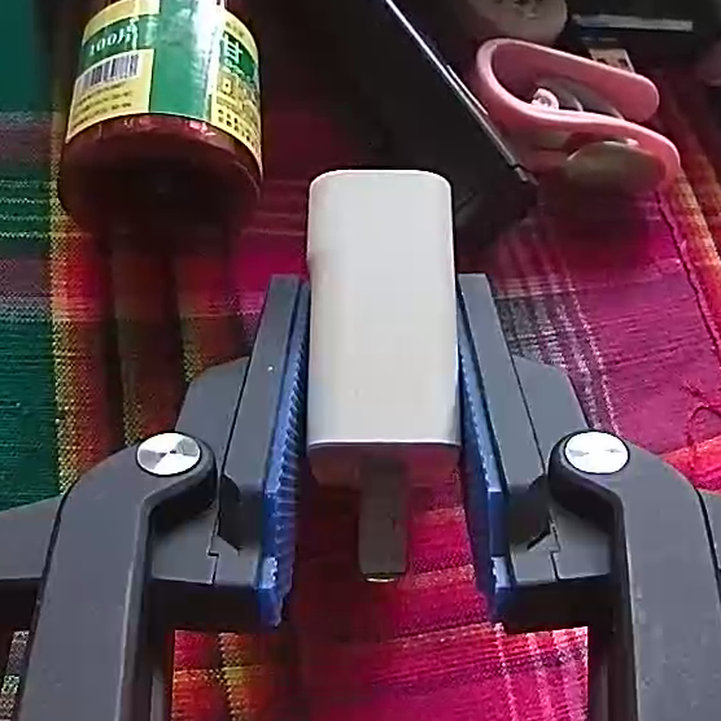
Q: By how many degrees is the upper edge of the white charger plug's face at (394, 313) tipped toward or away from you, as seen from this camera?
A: away from me by 28 deg
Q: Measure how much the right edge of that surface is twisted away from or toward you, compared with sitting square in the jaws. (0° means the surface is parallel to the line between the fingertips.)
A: away from me by 3 deg
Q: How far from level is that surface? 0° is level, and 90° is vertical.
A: 13 deg
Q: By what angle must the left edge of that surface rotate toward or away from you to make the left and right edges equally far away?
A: turn it away from me by 6 deg
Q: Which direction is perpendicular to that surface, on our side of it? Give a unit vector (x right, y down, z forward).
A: (0.06, -0.41, -0.91)
